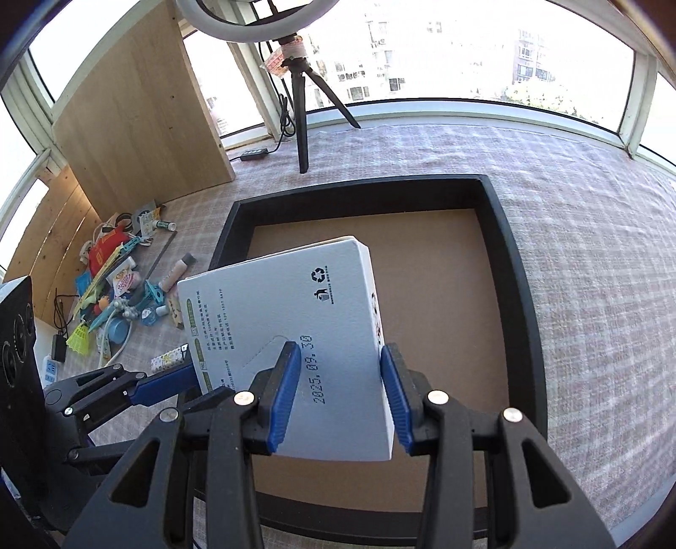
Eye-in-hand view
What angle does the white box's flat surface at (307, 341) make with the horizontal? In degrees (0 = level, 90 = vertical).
32 deg.
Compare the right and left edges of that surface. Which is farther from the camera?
The left edge.
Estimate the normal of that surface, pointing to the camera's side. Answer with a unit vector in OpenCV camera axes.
x=-0.23, y=0.04, z=-0.97
